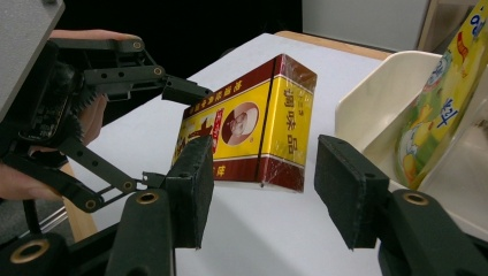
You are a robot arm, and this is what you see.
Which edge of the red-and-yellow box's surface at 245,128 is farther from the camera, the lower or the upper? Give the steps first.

Normal (right, down, forward): [-0.80, -0.30, -0.52]
Result: upper

